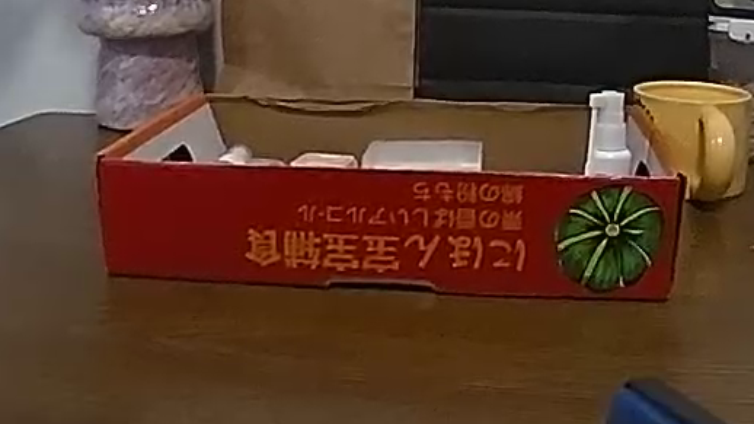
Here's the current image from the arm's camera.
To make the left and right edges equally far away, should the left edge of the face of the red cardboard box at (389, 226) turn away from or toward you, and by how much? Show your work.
Normal (right, down, forward): (-0.12, 0.28, -0.95)
Result: turn it 6° toward me
